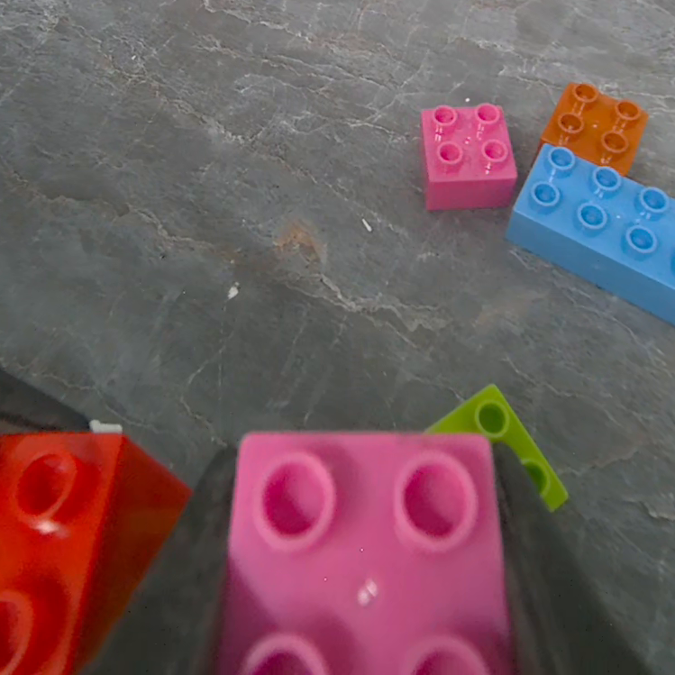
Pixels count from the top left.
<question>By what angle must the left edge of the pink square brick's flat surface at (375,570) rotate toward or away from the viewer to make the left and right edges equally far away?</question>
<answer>turn it 1 degree toward the viewer</answer>
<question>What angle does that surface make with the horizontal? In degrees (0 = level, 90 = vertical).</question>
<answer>5 degrees</answer>
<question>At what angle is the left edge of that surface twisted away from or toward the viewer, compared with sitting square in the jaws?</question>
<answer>2 degrees away from the viewer</answer>
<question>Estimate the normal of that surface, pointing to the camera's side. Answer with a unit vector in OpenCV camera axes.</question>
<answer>(-0.07, -0.27, -0.96)</answer>
